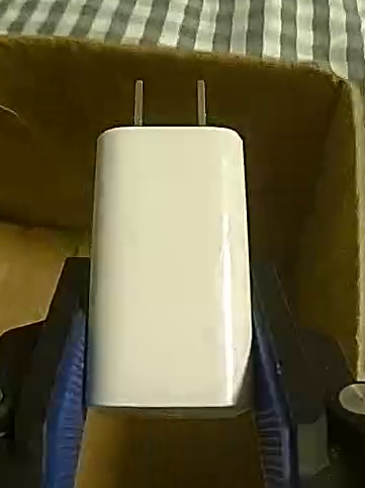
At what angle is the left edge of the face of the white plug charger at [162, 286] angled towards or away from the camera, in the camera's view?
Away from the camera by 3°
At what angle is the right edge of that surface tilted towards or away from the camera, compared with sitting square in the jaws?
Towards the camera by 3°
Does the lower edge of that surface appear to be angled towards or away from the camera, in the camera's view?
Towards the camera
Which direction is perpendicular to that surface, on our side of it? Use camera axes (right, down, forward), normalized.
x=-0.02, y=-0.22, z=-0.97
